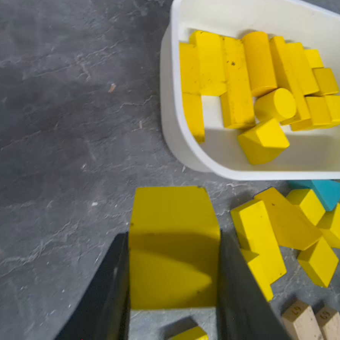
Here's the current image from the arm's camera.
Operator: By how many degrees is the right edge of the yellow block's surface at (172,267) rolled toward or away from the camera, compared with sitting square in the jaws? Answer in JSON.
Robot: {"direction": "away", "degrees": 4}
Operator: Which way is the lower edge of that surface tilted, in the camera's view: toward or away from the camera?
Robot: Away
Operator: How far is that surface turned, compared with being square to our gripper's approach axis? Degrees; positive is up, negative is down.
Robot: 21
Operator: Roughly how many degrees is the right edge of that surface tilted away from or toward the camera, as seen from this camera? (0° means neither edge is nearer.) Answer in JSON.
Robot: {"direction": "away", "degrees": 6}
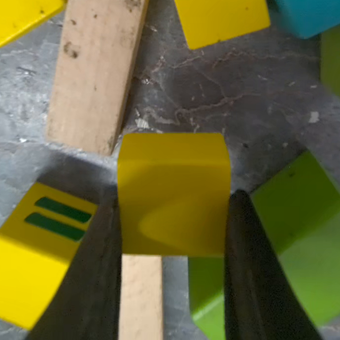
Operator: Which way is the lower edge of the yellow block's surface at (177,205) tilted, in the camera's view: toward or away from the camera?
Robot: Away
